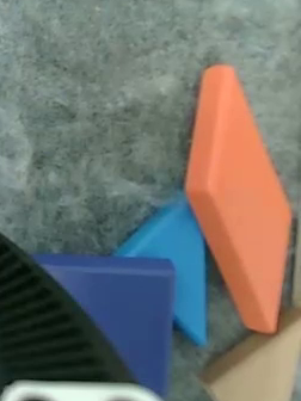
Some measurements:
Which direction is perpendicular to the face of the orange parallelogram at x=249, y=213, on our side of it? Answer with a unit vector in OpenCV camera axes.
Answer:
x=0.78, y=0.07, z=-0.62
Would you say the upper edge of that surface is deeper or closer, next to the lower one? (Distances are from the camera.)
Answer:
Closer
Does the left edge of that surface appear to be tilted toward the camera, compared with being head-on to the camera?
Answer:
Yes
